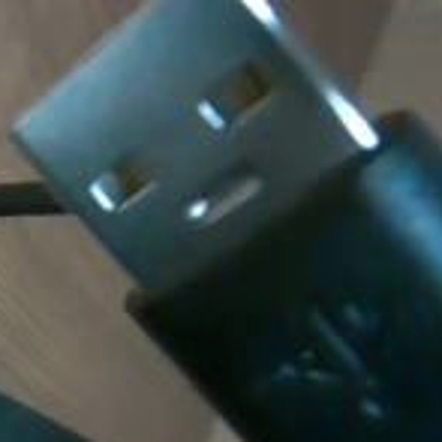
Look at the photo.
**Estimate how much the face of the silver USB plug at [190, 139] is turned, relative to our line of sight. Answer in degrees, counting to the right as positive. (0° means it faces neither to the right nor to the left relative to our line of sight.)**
8

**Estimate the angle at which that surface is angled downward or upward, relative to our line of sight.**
0°.

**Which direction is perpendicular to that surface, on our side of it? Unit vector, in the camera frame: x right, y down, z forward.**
[0.16, 0.07, -0.98]

